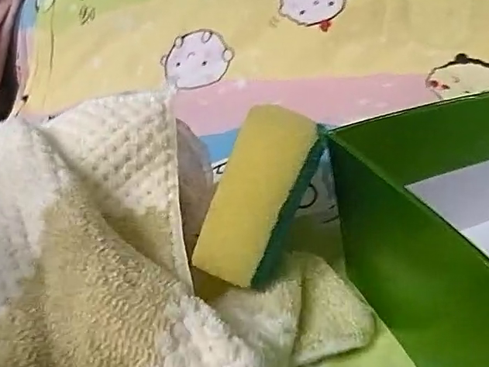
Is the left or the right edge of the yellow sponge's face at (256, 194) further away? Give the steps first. Normal (right, down, forward): x=-0.49, y=-0.03, z=-0.87
Result: the left edge
